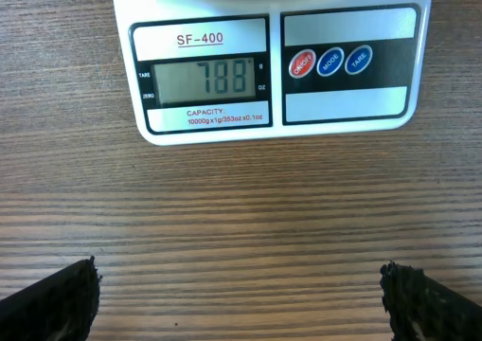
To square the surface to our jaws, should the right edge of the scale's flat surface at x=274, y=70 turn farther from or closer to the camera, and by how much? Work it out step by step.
Normal (right, down, forward): [0.00, 0.37, -0.93]
Line between the fingertips: [1.00, 0.01, -0.02]
Result: Turn it closer to the camera by 1 degree.

